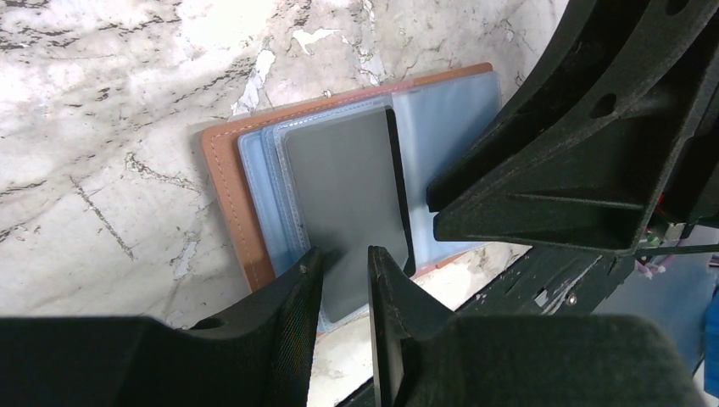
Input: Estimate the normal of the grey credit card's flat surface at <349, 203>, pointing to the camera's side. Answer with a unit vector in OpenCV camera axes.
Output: [0.56, 0.19, -0.80]
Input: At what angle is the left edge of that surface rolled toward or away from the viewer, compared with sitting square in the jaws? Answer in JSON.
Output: {"direction": "toward", "degrees": 34}
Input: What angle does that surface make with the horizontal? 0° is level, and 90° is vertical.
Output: 0°.
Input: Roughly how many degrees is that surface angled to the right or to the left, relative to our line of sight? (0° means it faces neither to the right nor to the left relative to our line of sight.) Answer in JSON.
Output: {"direction": "right", "degrees": 33}
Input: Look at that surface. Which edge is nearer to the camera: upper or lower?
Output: Upper.
